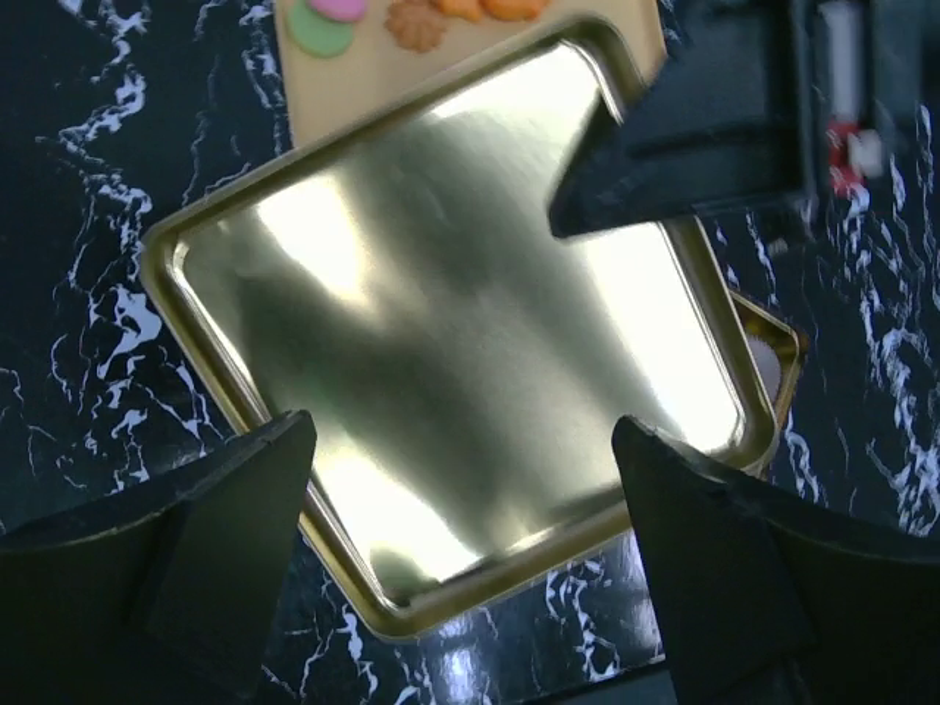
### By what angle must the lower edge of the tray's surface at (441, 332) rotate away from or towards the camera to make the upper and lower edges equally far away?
turn it 8° towards the camera

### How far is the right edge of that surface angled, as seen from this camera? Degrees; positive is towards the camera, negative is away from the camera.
-2

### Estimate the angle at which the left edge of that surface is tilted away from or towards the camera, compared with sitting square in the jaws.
5° towards the camera

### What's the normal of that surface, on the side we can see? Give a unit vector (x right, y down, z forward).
[0.09, 0.17, -0.98]

